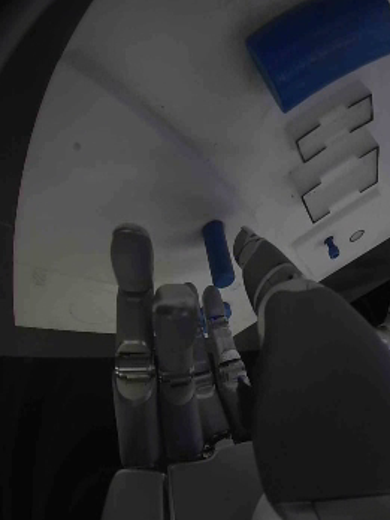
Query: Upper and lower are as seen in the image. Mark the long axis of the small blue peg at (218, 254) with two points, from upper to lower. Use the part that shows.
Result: (210, 221) and (226, 287)
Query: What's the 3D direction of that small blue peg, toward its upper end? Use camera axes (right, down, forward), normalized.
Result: x=-0.21, y=-0.86, z=0.47
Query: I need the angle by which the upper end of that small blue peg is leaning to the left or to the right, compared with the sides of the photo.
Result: 13 deg left
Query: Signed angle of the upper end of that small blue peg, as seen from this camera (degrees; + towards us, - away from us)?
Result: -28
